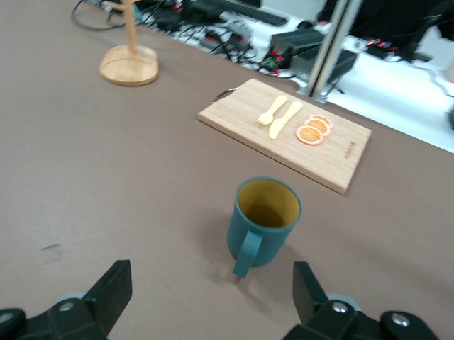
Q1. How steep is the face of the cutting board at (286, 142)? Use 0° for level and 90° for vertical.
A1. 1°

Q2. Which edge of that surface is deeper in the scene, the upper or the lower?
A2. upper

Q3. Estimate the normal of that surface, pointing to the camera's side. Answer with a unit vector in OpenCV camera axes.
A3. [0.14, -0.70, -0.70]

